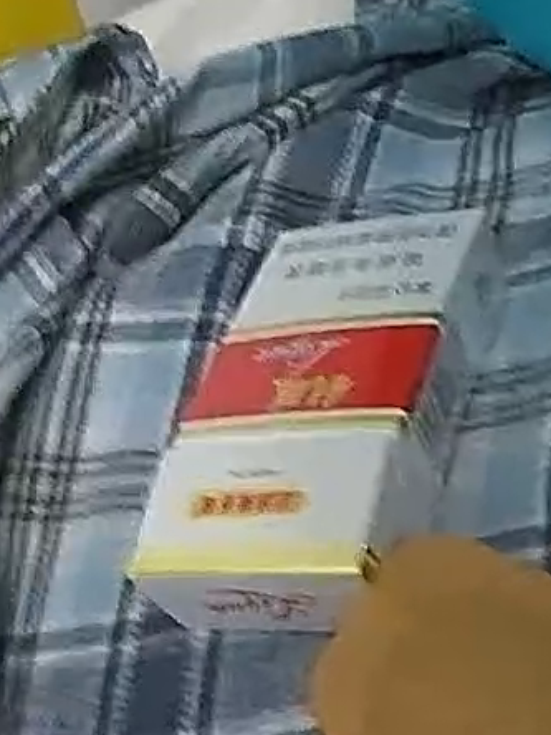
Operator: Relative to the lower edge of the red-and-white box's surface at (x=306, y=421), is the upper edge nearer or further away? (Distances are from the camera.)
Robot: Further away.
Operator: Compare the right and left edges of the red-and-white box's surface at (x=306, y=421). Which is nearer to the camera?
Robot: Right.
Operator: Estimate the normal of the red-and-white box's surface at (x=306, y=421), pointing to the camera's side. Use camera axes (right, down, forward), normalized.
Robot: x=-0.42, y=-0.69, z=-0.59
